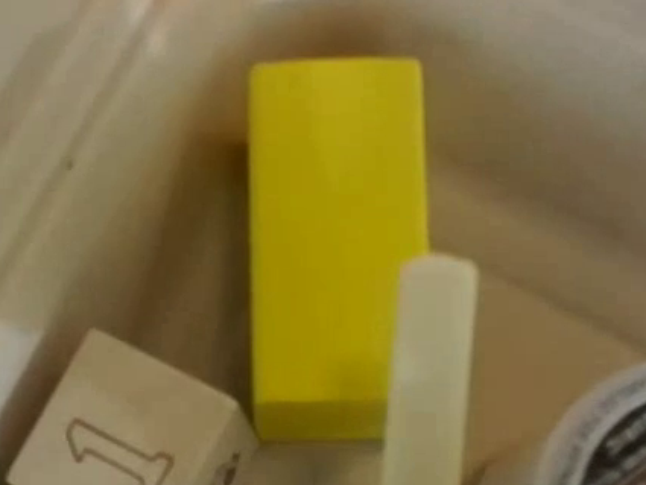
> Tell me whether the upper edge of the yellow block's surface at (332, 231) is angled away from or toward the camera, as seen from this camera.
away
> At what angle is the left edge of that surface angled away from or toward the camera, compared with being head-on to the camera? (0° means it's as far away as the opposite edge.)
5° toward
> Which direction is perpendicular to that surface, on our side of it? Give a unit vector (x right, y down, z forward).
(0.07, -0.37, -0.93)
